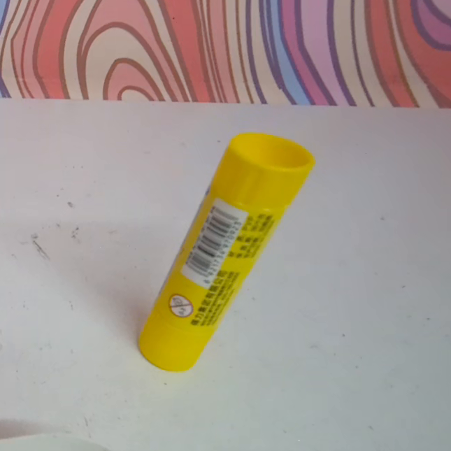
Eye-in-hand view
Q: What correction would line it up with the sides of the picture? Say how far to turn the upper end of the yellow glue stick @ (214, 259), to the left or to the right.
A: turn it left by 27 degrees
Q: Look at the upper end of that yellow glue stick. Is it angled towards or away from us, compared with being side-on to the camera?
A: towards
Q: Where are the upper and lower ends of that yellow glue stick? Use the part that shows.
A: (276, 136) and (159, 367)
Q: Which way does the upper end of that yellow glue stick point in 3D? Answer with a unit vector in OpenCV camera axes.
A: [0.34, -0.81, -0.47]
